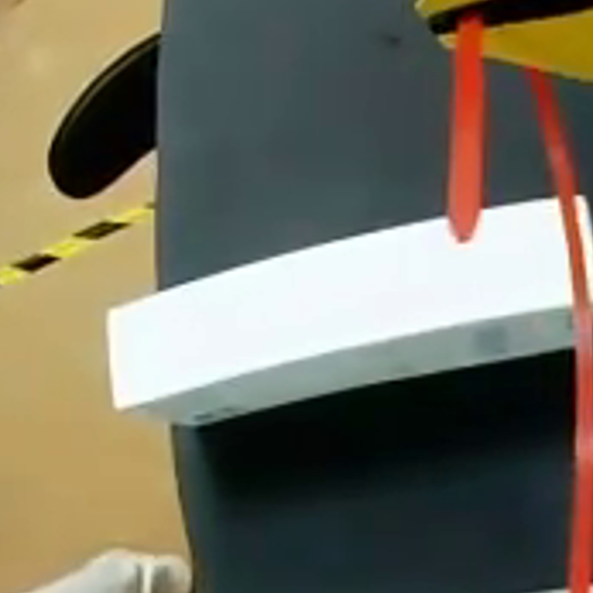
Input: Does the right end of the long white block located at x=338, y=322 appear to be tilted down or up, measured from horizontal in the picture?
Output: Up
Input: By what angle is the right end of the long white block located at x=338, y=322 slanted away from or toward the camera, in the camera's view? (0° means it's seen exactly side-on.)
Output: 14° toward
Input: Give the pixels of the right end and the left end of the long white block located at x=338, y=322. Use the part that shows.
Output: x=571, y=277 and x=110, y=385
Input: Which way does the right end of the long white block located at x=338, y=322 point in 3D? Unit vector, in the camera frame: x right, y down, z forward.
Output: [0.94, -0.22, -0.27]
